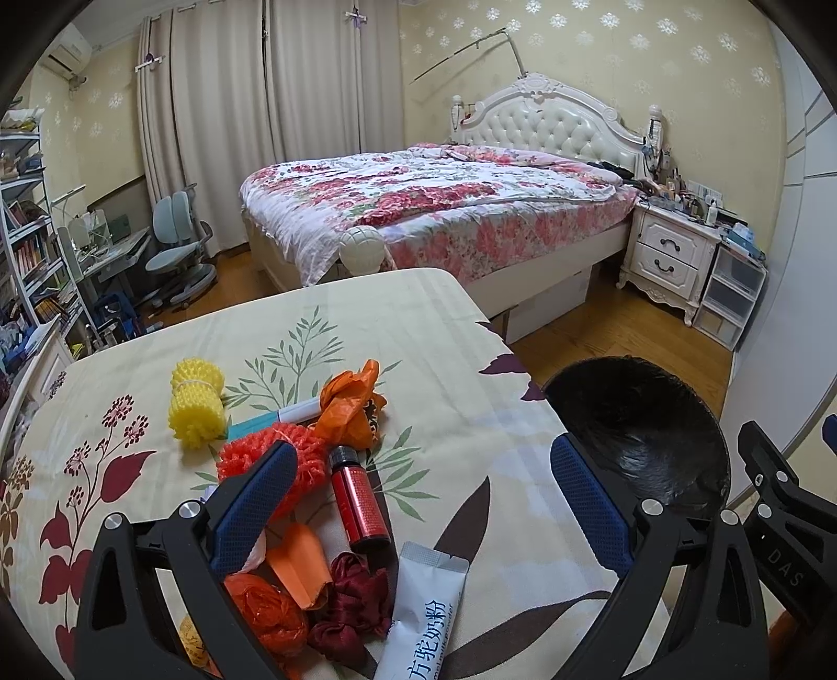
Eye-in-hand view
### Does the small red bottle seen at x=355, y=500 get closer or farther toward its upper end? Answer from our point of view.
farther

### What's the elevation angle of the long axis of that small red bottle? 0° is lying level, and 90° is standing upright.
2 degrees

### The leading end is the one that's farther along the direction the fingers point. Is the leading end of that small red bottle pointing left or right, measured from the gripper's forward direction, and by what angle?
23 degrees left

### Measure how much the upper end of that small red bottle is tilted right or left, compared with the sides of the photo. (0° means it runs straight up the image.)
18 degrees left

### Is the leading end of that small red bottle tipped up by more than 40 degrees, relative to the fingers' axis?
no

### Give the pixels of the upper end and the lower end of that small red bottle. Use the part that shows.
x=339, y=445 and x=374, y=554

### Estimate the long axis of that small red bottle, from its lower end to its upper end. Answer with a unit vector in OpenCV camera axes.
(-0.37, -0.54, 0.75)

